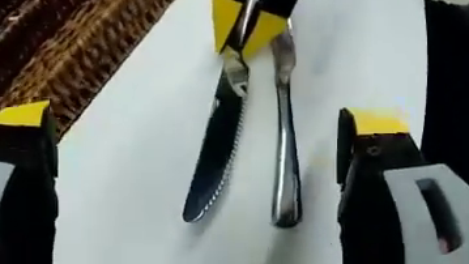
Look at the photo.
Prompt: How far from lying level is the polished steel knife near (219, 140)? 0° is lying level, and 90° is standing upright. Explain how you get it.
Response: Ends: upper (239, 54); lower (196, 223)
Axis, lower to upper (right, down, forward): x=0.19, y=-0.94, z=0.27
Up: x=-0.01, y=-0.26, z=-0.96
Result: 1°

